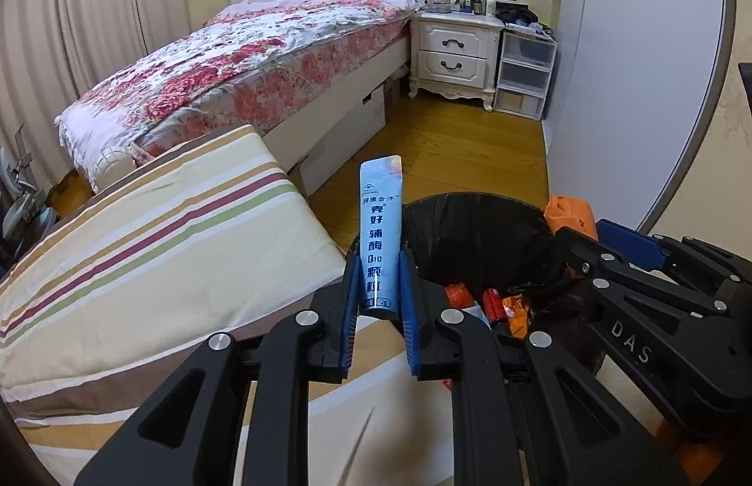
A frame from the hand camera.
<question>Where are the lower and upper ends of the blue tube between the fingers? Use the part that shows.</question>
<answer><381, 319> and <381, 155></answer>
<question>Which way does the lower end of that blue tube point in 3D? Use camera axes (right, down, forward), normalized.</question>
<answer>(-0.02, 0.85, -0.53)</answer>
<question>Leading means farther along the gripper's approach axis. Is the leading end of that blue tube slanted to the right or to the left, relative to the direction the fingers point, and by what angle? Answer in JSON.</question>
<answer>{"direction": "right", "degrees": 1}</answer>
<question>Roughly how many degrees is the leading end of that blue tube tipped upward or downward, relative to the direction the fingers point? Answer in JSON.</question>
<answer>{"direction": "up", "degrees": 32}</answer>
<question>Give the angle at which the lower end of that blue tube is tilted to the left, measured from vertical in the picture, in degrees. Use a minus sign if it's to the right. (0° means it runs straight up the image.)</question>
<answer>0</answer>
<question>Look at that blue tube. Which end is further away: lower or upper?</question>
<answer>The upper end.</answer>
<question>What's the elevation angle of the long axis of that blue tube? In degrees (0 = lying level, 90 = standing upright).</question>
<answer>3°.</answer>
